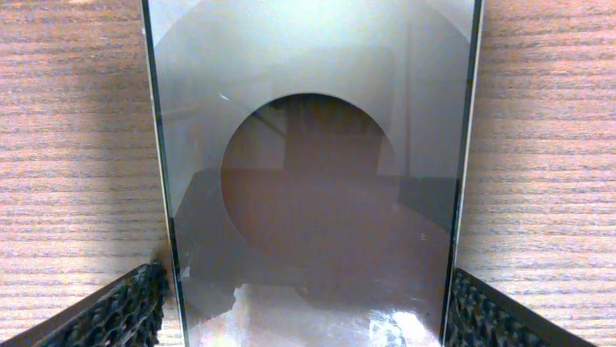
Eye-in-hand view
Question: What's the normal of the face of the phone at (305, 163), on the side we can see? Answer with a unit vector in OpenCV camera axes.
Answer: x=0.00, y=0.26, z=-0.97

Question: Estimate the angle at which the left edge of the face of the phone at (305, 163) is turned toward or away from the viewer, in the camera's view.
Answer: 0 degrees.

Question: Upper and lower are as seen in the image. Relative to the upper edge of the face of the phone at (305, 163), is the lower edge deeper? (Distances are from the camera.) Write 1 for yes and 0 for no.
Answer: 1

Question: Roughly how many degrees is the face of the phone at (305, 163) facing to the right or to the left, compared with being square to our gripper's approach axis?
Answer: Right by 1 degree.

